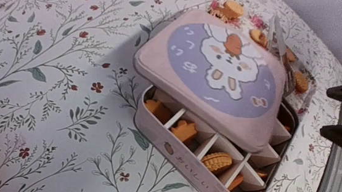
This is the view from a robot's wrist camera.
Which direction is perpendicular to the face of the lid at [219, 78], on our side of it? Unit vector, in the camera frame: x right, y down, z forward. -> (0.30, -0.50, -0.82)
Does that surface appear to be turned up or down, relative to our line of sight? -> Up
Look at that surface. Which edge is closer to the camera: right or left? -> The left edge
